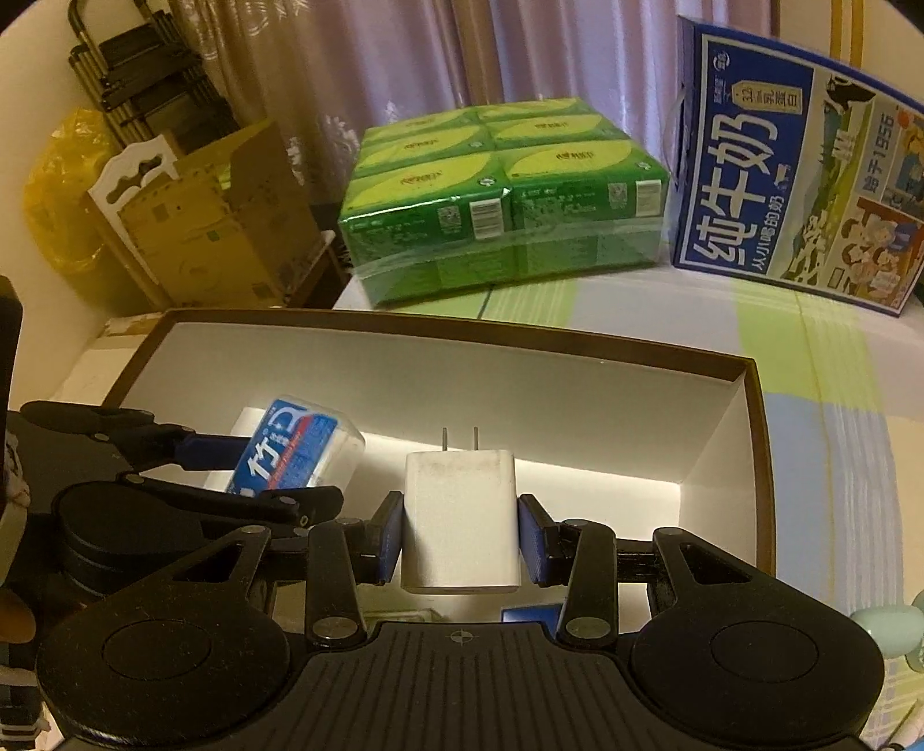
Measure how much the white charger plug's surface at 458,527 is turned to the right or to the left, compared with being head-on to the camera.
Left by 4 degrees.

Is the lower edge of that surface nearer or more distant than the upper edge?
Nearer.

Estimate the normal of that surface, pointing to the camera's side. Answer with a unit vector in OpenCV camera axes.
[-0.06, -0.54, -0.84]

